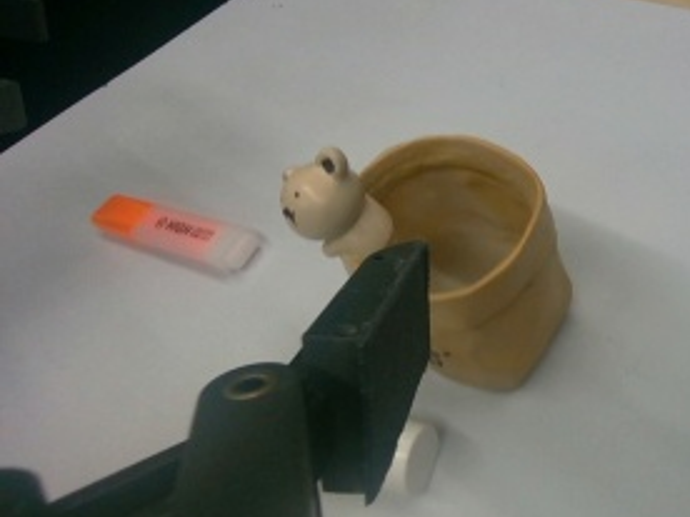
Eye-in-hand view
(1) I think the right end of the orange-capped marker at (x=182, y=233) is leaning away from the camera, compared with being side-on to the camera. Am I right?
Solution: Nope
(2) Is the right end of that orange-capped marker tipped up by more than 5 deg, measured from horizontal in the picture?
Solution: Nope
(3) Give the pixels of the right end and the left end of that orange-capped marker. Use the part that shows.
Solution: (x=256, y=256) and (x=96, y=208)
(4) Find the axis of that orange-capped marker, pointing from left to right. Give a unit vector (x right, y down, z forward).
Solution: (0.75, 0.22, -0.62)
